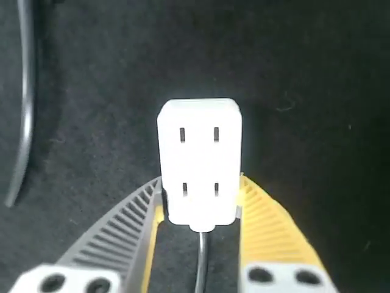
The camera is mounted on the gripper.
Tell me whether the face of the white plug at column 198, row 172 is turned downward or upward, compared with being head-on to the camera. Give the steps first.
Normal (right, down, forward): [-0.03, 0.40, -0.92]
Result: down
